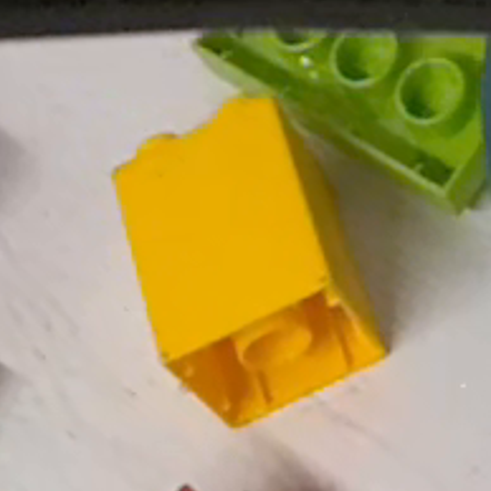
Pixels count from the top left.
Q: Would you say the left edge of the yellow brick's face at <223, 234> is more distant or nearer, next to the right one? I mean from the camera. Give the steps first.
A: Normal (right, down, forward): [-0.37, -0.41, -0.83]
Result: more distant
